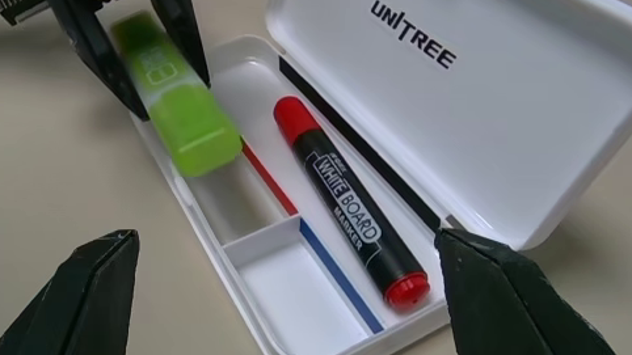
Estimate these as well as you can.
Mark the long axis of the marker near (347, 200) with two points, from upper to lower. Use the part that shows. (281, 99) and (415, 305)
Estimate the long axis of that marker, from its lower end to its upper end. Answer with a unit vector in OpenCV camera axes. x=-0.41, y=-0.66, z=0.63
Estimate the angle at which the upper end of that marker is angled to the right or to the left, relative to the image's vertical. 33° left
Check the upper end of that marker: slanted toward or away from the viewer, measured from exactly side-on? away
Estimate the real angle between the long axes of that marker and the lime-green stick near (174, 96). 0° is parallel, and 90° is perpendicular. 8°
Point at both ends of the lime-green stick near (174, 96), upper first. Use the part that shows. (126, 17) and (218, 169)
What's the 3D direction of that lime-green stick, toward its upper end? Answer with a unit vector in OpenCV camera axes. x=-0.50, y=-0.68, z=0.53
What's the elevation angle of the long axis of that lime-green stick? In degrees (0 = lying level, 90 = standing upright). 4°
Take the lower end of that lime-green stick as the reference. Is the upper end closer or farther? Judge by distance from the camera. farther
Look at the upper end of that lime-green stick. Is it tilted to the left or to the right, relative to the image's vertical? left
